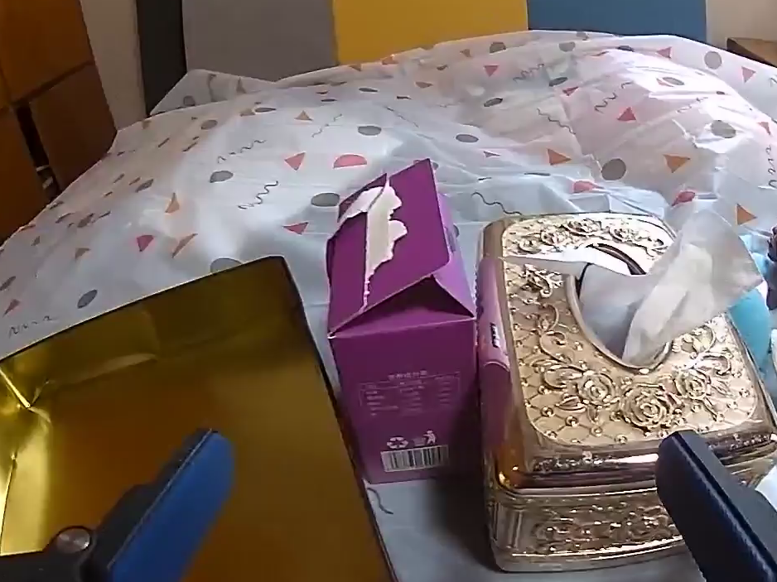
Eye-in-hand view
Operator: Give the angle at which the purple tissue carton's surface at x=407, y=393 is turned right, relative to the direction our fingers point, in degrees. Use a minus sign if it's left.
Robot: 9
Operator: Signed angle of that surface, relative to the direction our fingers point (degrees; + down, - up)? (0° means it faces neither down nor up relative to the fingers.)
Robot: 21
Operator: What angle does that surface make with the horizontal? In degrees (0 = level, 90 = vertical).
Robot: 89 deg.
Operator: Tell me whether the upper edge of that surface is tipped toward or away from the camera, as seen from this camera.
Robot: Toward the camera.
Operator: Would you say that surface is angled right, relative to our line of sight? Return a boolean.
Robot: True
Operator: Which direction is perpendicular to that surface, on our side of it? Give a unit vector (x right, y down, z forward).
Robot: [0.07, 0.61, -0.79]
